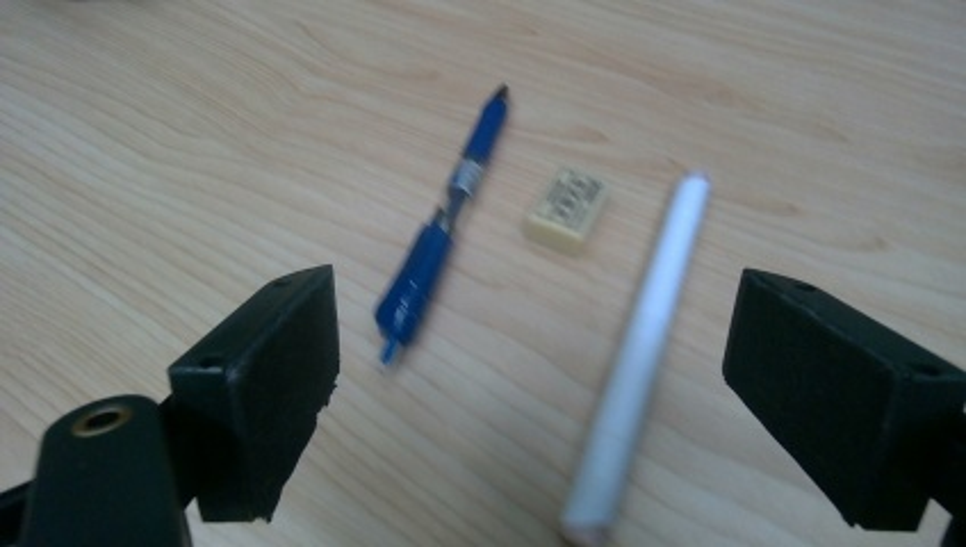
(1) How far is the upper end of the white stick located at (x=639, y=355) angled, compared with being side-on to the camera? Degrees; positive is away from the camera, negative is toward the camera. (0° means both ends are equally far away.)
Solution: 36
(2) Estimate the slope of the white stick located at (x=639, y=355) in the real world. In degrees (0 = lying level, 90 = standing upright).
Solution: 2 deg.
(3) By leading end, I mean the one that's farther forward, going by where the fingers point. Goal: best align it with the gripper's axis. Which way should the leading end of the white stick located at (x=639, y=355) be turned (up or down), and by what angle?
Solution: Turn it 36 deg down.
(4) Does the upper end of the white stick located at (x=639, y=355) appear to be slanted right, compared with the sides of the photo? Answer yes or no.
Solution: Yes.
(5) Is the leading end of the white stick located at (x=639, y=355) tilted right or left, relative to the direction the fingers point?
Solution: Right.
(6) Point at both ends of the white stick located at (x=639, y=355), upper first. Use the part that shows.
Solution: (x=697, y=173) and (x=579, y=545)
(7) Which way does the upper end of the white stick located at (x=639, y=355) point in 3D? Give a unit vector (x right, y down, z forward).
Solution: x=0.43, y=-0.73, z=0.54
